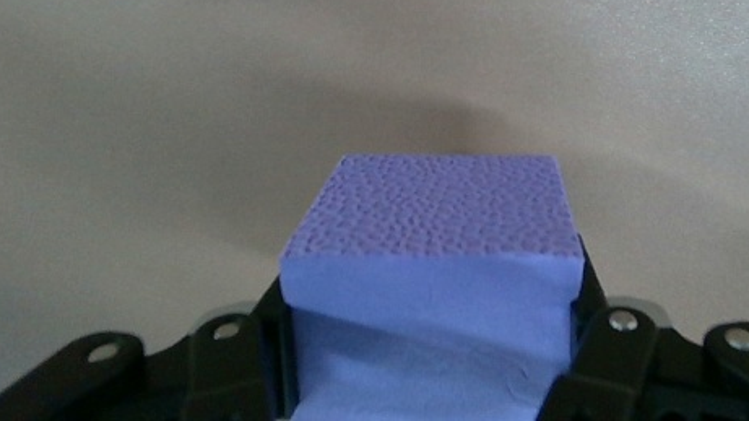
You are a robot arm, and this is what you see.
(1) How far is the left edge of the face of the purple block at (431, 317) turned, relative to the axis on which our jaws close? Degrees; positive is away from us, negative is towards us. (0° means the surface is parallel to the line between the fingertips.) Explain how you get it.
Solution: Normal (right, down, forward): x=-0.15, y=0.38, z=-0.91
Line between the fingertips: x=0.99, y=0.01, z=-0.16
Result: 0
